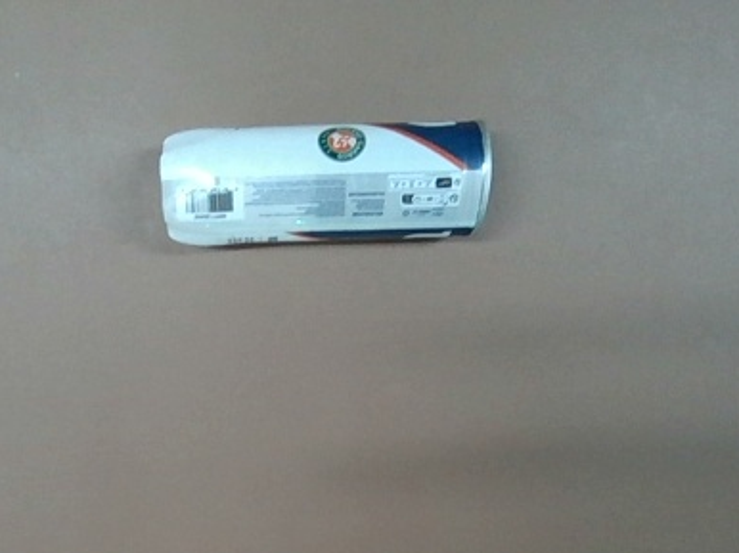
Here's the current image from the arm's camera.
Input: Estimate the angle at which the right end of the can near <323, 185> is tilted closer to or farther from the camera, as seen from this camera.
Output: 3° farther.
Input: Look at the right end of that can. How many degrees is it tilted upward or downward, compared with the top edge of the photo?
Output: 1° up.
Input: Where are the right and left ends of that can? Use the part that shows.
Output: <491, 182> and <162, 188>
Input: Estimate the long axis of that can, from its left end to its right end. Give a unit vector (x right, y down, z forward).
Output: (0.99, 0.00, 0.12)
